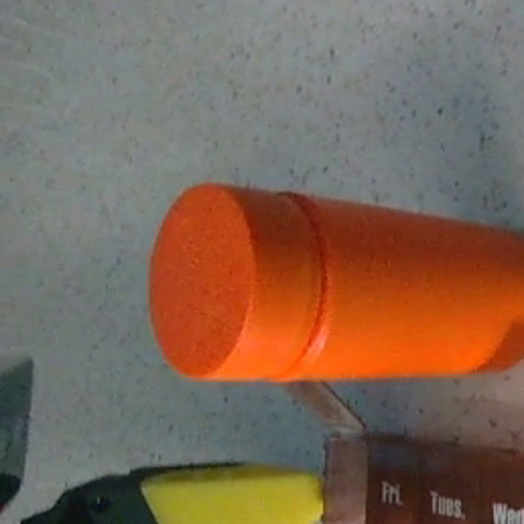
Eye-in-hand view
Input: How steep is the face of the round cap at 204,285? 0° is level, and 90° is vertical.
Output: 1 degree.
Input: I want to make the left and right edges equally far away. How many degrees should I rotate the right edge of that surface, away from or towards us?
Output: Turn it away from us by 62 degrees.
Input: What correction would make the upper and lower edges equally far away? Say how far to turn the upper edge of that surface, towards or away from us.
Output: Turn it towards us by 6 degrees.
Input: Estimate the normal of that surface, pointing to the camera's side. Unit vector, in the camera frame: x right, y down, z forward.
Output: [-0.85, -0.07, -0.52]
